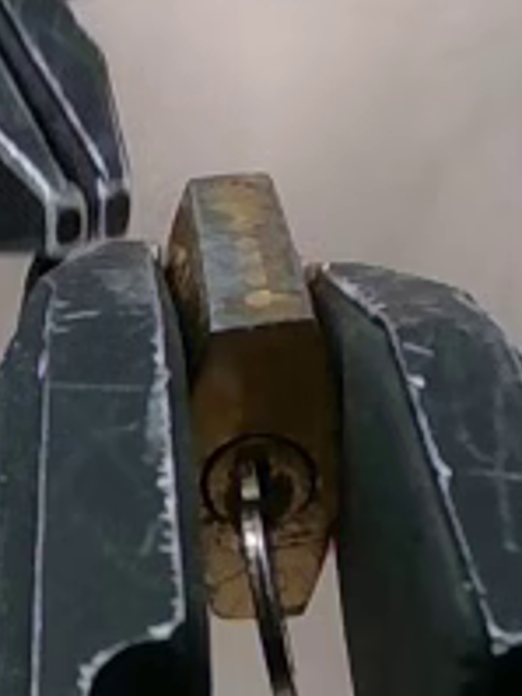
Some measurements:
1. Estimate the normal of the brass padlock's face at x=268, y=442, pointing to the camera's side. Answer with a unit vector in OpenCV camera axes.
(0.24, 0.38, -0.89)
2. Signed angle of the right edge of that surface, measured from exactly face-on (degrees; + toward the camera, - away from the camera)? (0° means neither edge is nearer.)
-16
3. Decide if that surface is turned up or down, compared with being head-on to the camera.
down
